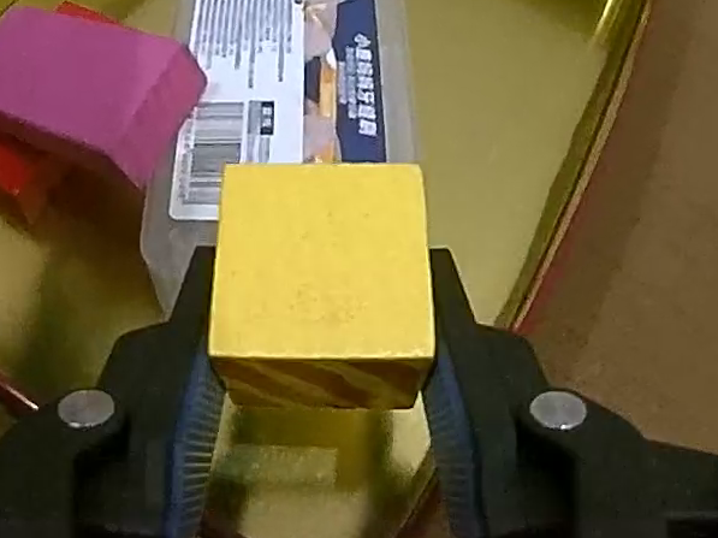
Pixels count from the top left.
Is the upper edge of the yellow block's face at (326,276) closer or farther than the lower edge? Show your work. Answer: Normal (right, down, forward): x=0.02, y=-0.46, z=-0.89
Result: farther
